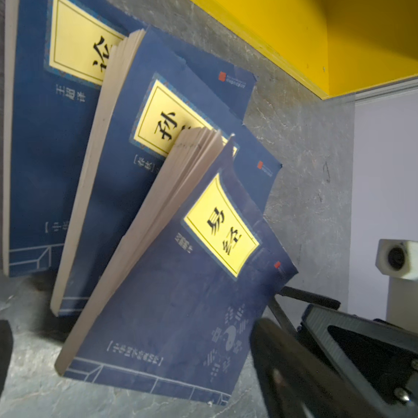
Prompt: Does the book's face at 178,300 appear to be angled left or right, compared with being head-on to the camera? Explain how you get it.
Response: Normal (right, down, forward): (0.80, 0.25, -0.54)
Result: right

